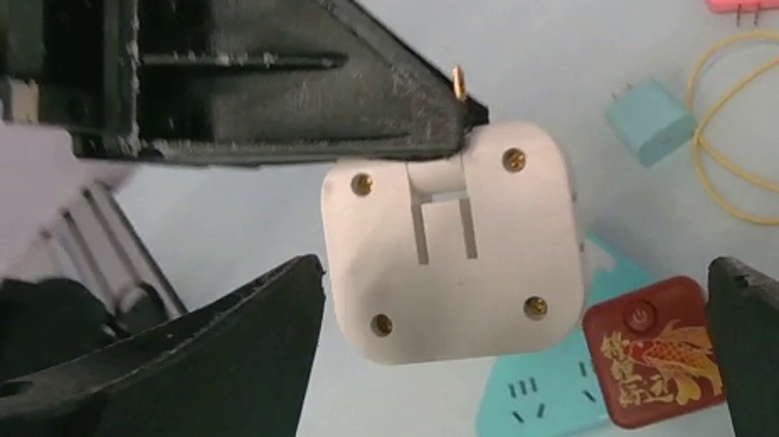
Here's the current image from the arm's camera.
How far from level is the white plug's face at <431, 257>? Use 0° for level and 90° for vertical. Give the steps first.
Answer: Normal (right, down, forward): x=-0.37, y=0.07, z=-0.93
Up: x=-0.54, y=-0.44, z=-0.72
Result: 33°
